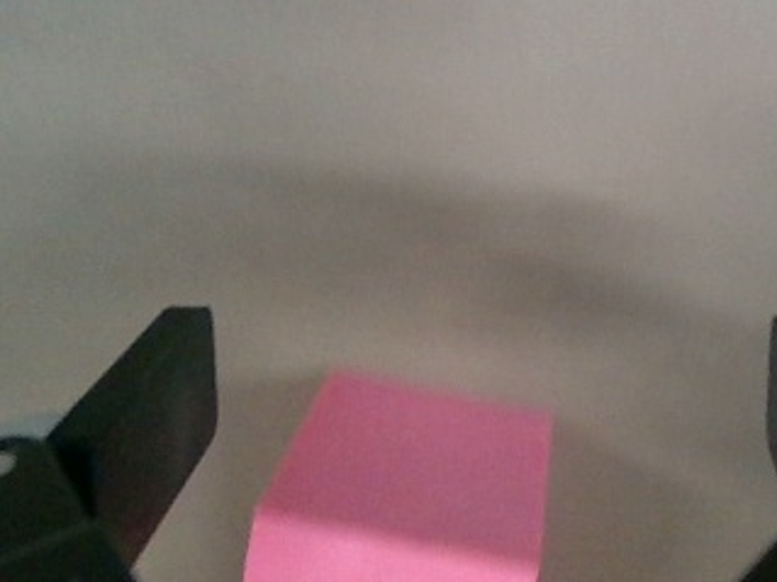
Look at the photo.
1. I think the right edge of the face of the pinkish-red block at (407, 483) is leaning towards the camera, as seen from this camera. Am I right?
nope
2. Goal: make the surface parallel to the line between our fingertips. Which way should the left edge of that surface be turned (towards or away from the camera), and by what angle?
turn it away from the camera by 15 degrees
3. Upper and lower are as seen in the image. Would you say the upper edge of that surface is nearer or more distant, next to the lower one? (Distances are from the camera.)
more distant
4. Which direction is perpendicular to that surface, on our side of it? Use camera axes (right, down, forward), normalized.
x=0.19, y=-0.88, z=-0.44
